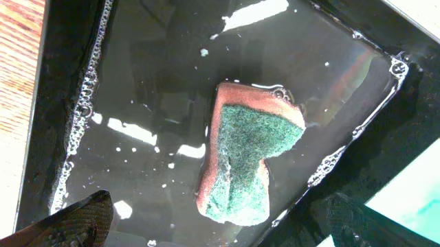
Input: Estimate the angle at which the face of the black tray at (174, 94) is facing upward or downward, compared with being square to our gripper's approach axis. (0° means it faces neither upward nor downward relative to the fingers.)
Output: 3 degrees downward
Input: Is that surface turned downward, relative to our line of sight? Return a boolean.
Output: true
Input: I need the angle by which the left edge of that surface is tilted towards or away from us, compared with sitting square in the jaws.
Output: 5 degrees towards us
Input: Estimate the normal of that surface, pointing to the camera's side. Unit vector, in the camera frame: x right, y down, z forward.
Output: x=0.08, y=0.49, z=-0.87
